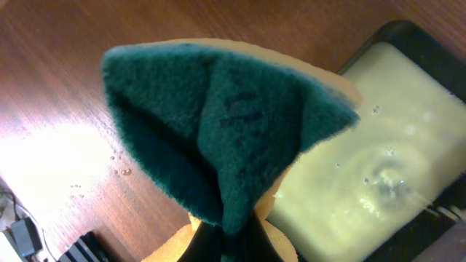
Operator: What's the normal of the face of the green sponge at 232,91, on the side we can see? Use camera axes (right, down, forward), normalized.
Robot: [-0.01, 0.25, -0.97]
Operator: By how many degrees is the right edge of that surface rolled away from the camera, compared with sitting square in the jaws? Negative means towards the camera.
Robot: 0
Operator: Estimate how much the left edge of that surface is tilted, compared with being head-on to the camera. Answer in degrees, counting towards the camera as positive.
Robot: 0
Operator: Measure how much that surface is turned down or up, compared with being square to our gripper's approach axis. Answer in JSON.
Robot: {"direction": "up", "degrees": 12}
